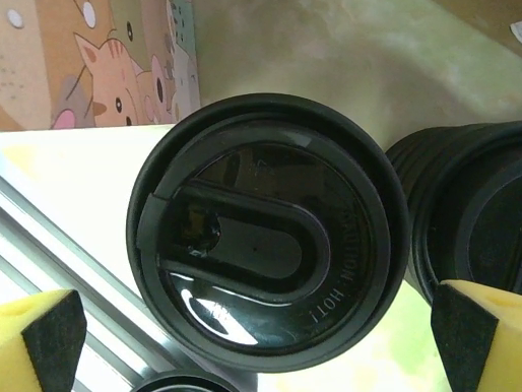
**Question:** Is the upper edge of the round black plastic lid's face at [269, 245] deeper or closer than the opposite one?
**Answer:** closer

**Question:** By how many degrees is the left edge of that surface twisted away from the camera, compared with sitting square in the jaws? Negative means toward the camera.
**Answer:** 1

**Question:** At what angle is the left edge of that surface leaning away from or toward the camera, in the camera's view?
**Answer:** 1 degree toward

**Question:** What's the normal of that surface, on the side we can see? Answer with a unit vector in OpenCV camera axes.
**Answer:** (0.00, 0.19, -0.98)

